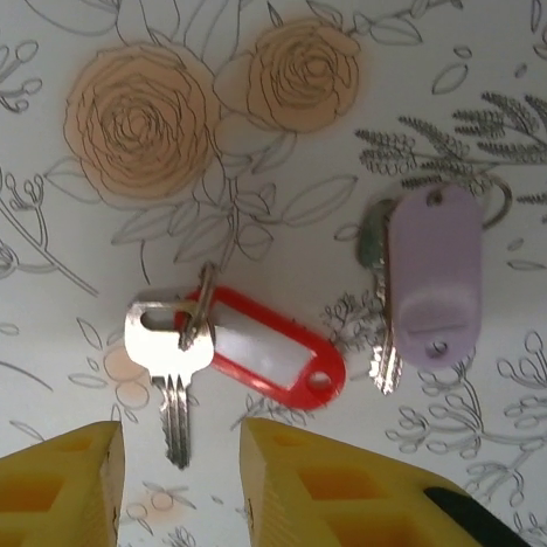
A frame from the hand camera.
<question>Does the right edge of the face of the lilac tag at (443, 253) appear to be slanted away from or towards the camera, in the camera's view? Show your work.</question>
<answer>Normal (right, down, forward): (0.13, 0.29, -0.95)
Result: Away.</answer>
